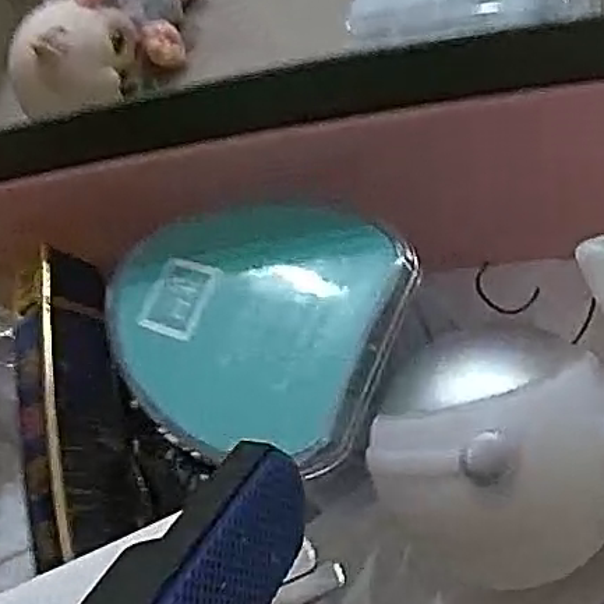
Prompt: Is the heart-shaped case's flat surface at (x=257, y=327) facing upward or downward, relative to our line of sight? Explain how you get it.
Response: Normal (right, down, forward): (-0.36, -0.49, -0.79)
Result: Up.

